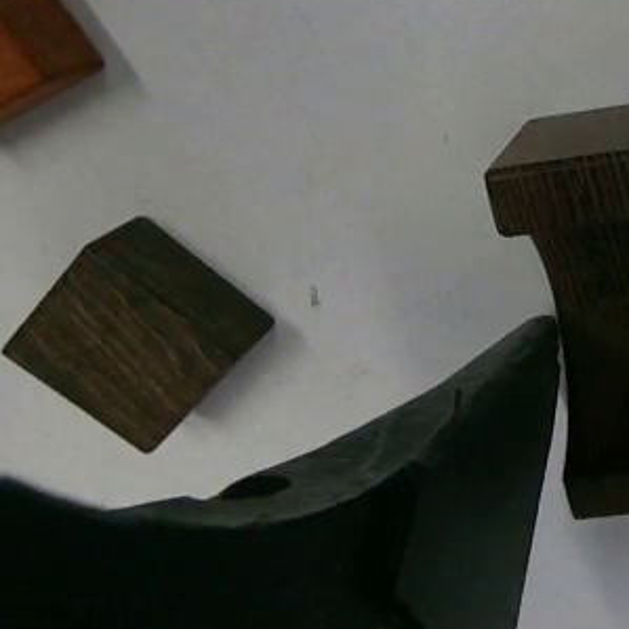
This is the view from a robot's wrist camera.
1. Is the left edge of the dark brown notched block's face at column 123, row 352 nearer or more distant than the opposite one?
More distant.
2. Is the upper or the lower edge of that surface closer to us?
Upper.
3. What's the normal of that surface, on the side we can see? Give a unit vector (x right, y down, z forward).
x=-0.38, y=0.41, z=-0.83
